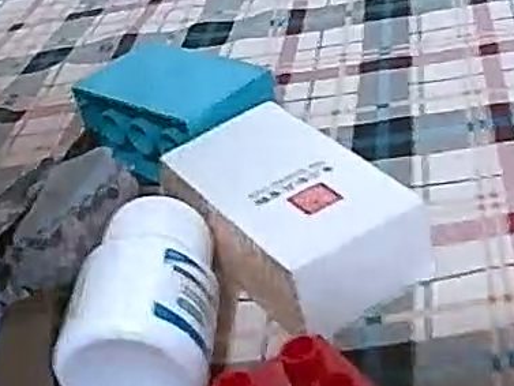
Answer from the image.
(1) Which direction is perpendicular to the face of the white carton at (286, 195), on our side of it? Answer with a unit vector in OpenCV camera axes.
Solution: (-0.22, -0.80, -0.55)
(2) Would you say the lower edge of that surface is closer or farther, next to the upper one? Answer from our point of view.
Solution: closer
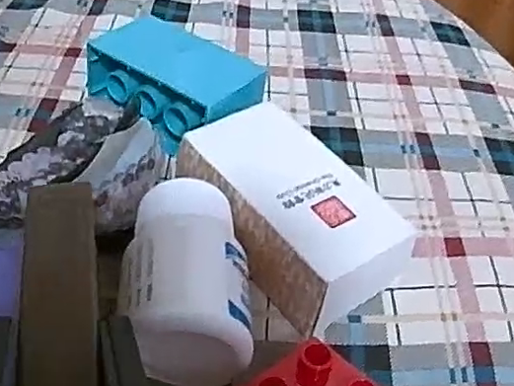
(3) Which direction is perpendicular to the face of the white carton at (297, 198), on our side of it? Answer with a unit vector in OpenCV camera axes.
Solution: (0.12, -0.73, -0.67)
